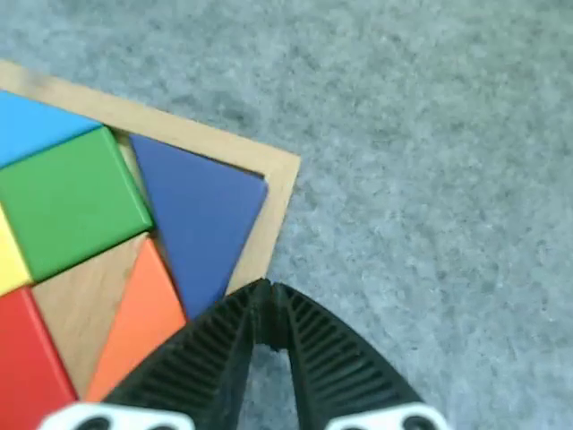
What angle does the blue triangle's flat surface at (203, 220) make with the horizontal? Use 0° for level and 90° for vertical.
1°.
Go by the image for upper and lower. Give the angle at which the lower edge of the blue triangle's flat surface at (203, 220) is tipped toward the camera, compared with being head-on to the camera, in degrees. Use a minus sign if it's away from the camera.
12
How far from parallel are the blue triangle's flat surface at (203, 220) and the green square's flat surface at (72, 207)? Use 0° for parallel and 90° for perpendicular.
1°.
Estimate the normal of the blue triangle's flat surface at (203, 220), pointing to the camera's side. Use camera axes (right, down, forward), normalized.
[0.07, -0.23, -0.97]
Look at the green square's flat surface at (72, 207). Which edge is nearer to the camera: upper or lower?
Lower.
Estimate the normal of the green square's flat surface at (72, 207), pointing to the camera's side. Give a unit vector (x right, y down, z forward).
[0.09, -0.21, -0.97]
